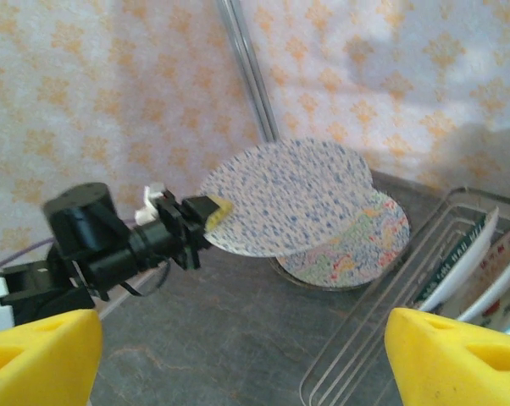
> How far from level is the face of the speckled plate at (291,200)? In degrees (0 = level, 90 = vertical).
6 deg
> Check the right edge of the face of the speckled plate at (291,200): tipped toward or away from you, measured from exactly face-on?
toward
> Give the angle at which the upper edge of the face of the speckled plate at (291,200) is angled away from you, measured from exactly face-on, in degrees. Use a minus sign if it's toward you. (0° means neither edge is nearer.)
50
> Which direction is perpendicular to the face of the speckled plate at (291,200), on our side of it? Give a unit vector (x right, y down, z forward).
x=-0.21, y=-0.75, z=-0.63
